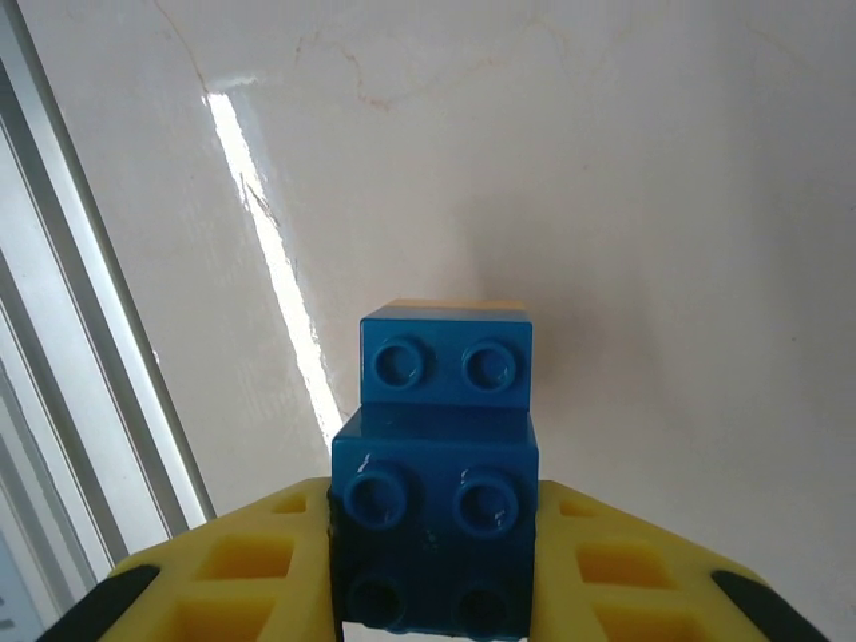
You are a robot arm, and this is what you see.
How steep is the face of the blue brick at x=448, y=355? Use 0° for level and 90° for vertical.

9 degrees

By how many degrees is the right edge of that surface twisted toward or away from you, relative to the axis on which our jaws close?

7 degrees toward me

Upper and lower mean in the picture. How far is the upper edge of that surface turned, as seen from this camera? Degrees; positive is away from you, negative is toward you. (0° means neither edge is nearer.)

-5

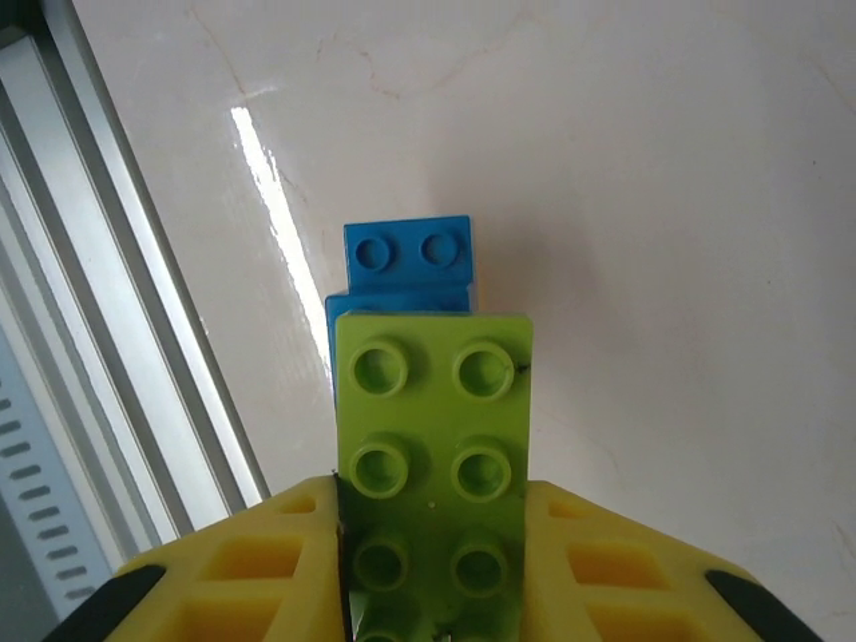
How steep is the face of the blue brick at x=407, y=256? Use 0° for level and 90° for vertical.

7 degrees

